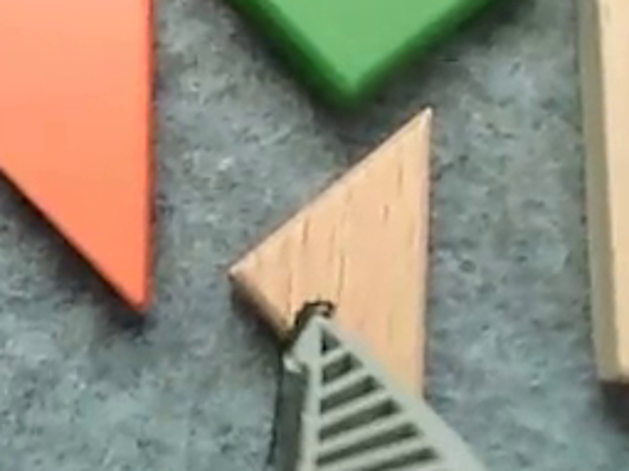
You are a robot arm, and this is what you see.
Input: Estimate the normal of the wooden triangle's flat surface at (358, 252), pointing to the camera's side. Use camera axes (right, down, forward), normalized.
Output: (0.11, -0.19, -0.98)
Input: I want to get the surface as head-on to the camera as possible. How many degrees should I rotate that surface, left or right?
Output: Turn it 8 degrees left.
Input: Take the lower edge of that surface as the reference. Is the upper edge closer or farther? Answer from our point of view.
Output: Farther.
